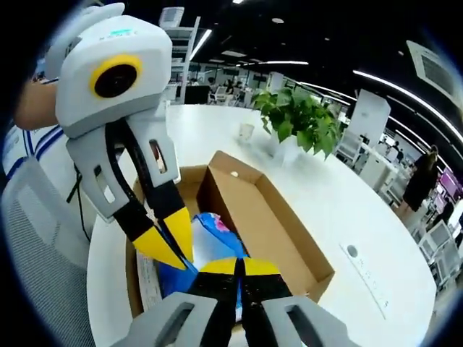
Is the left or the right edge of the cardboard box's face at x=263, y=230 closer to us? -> the left edge
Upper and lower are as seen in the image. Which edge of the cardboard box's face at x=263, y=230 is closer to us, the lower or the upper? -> the lower edge
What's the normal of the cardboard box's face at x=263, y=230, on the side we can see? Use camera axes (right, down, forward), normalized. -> (0.60, -0.73, -0.31)
